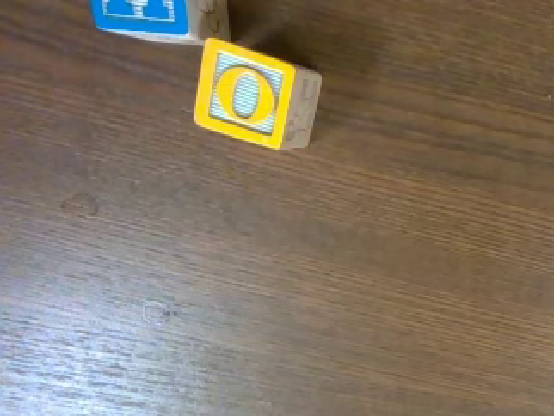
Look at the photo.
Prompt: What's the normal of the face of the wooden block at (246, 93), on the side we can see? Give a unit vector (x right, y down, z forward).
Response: x=-0.38, y=0.15, z=-0.91

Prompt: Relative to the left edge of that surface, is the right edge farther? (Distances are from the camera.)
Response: No.

